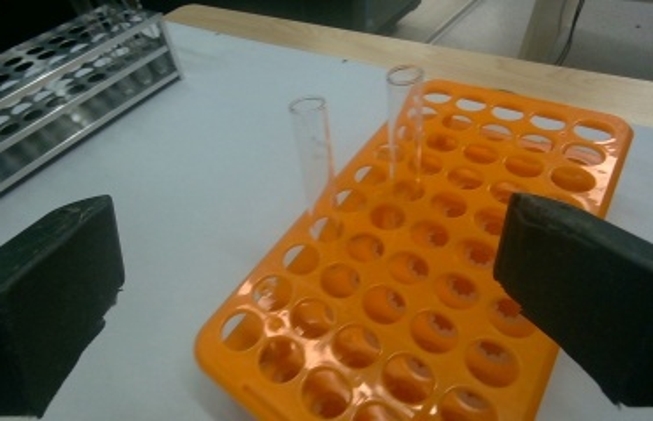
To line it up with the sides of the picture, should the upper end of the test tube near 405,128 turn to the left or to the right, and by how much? 0 degrees
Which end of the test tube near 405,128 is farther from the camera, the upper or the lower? the lower end
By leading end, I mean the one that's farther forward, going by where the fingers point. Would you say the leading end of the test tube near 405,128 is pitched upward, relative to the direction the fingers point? no
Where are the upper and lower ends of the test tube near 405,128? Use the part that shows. 405,65 and 404,189
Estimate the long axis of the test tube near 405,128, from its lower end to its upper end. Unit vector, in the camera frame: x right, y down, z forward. x=-0.15, y=-0.59, z=-0.79
